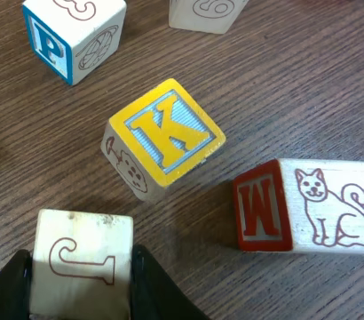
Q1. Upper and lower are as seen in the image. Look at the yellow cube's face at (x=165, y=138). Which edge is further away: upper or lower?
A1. Upper

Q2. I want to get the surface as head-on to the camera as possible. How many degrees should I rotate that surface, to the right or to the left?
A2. Turn it left by 16°

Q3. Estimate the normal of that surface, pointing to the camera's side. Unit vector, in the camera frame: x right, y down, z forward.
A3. [0.31, -0.26, -0.91]

